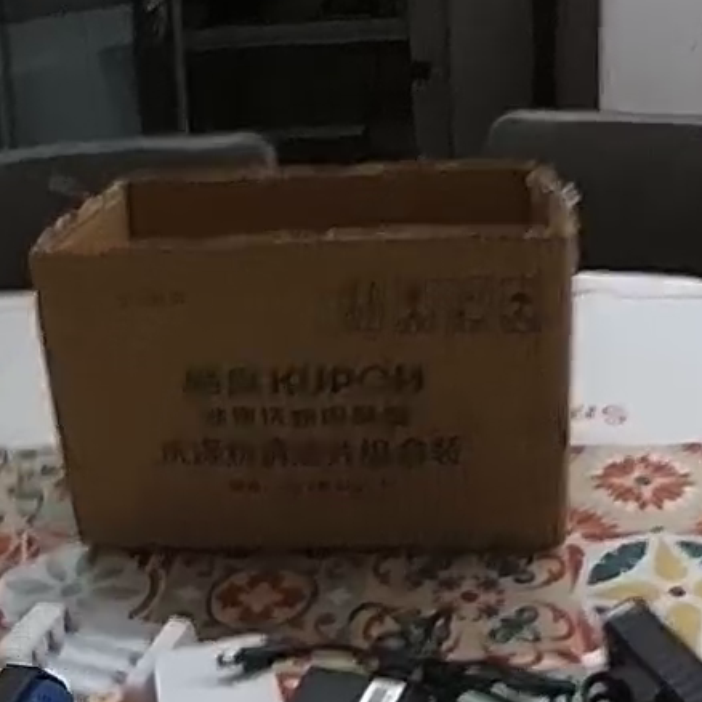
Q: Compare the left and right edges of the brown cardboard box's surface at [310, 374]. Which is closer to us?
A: Right
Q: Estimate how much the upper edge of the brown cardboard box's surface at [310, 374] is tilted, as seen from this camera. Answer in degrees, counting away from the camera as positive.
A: -24
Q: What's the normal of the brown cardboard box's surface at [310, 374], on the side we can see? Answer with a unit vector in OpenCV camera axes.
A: (-0.10, 0.37, -0.92)
